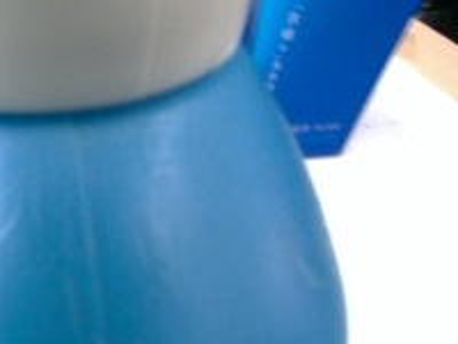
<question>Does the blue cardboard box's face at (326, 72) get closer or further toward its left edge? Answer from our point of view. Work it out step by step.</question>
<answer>Normal (right, down, forward): x=0.31, y=0.60, z=-0.74
Result: Closer</answer>
